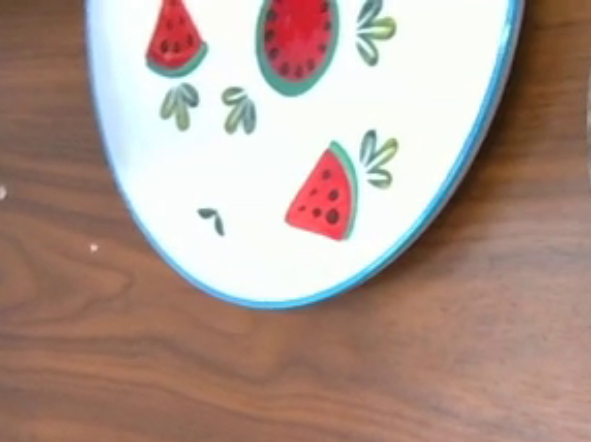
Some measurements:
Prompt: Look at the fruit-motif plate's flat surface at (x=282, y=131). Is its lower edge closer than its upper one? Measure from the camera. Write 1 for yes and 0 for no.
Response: 1

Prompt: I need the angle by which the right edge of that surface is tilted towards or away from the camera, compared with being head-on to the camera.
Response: 44° towards.

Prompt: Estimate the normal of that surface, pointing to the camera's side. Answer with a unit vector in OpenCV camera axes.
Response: x=-0.68, y=-0.08, z=-0.73

